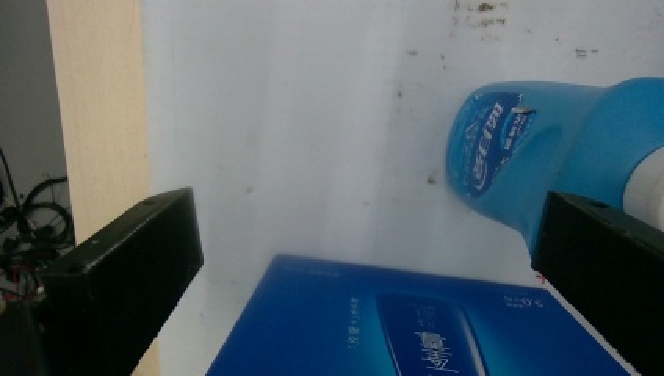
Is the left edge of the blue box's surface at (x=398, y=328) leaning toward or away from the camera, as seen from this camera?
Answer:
Toward.
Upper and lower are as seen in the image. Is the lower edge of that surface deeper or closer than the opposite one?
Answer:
Closer.
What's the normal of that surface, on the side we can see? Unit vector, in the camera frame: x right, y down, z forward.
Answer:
x=0.11, y=-0.96, z=-0.25
